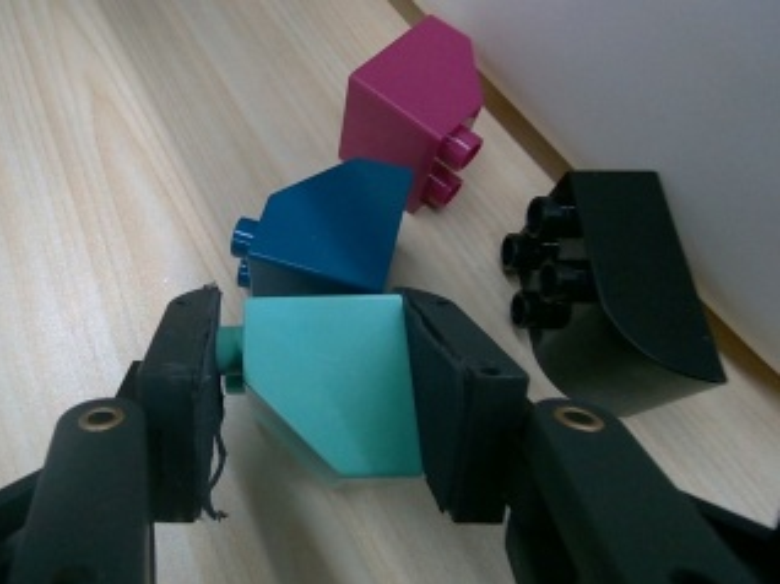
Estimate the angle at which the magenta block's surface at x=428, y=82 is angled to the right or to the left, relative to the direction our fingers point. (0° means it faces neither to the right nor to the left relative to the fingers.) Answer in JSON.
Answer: {"direction": "left", "degrees": 4}
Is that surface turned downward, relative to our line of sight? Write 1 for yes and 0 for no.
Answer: 0
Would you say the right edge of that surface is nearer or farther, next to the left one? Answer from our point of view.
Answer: Farther
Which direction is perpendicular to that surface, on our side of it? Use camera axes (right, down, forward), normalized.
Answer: [0.18, -0.42, -0.89]
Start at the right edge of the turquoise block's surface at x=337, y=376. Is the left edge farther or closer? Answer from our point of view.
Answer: Closer
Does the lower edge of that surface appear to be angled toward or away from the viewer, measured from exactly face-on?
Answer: Toward
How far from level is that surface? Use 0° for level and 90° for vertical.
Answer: 7°
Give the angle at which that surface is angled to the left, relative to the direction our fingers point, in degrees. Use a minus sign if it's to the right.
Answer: -4
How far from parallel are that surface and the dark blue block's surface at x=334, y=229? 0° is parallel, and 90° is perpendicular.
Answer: 7°
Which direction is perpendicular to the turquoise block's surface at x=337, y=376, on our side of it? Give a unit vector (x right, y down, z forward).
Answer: [0.28, -0.37, -0.89]
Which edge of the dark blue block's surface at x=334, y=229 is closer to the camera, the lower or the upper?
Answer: Lower
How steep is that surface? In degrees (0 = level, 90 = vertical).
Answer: 0°
